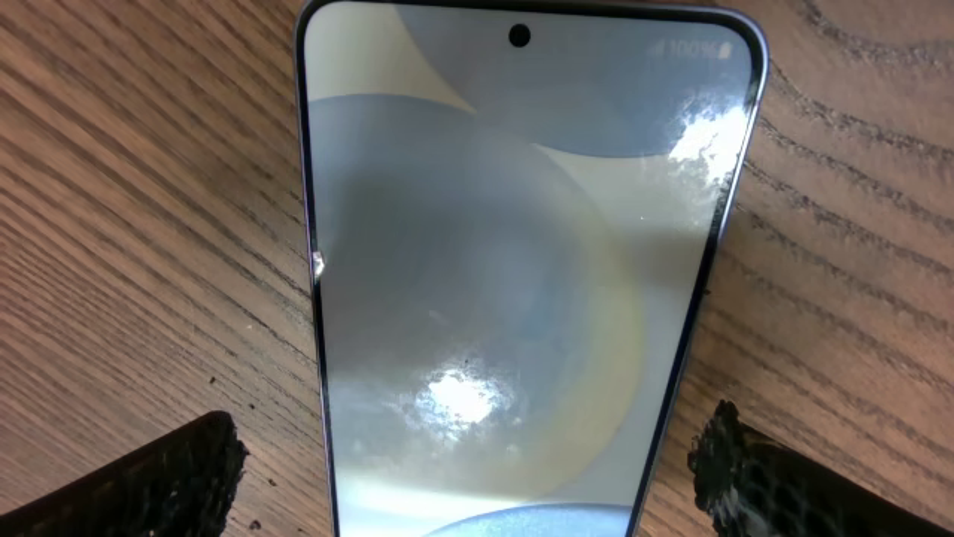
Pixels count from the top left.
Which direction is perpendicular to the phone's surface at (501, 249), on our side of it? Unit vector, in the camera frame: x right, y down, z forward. (-0.11, 0.39, -0.92)
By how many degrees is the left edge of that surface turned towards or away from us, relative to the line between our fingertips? 6 degrees away
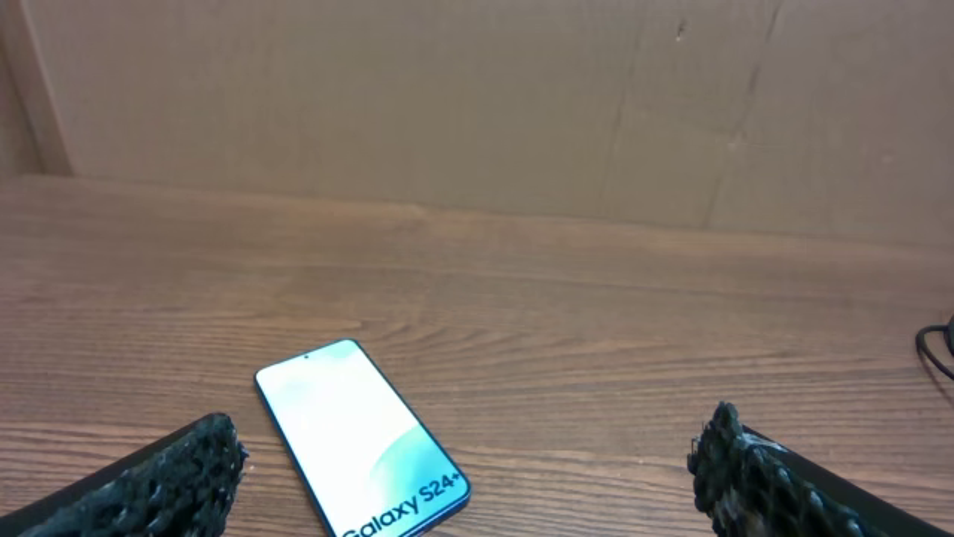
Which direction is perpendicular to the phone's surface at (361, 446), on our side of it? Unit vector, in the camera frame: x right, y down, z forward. (0.07, -0.86, -0.51)
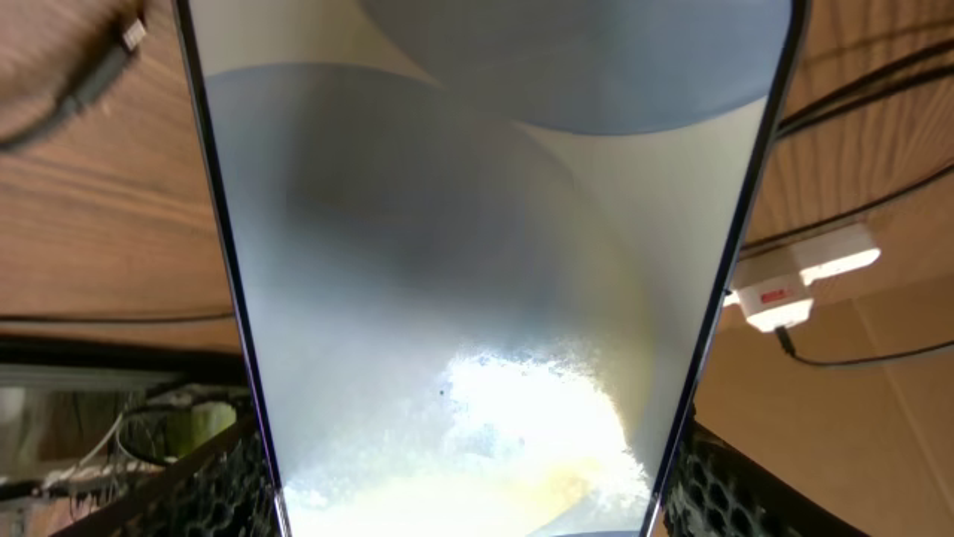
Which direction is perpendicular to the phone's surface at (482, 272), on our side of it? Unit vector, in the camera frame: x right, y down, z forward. (0.00, 0.41, -0.91)
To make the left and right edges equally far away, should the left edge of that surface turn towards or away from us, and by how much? turn it 1 degree away from us
